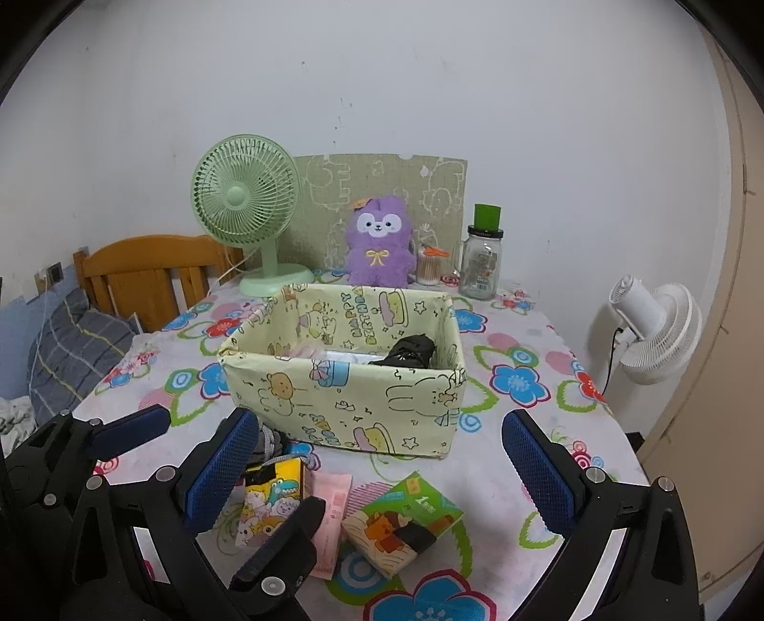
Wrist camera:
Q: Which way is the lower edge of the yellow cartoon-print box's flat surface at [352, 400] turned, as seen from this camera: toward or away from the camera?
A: away from the camera
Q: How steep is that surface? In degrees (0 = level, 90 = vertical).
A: 90°
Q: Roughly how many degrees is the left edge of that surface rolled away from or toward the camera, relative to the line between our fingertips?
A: away from the camera by 4°
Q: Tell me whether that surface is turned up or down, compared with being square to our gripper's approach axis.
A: down
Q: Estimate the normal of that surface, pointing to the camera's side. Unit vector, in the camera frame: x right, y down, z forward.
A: x=-0.07, y=0.43, z=-0.90
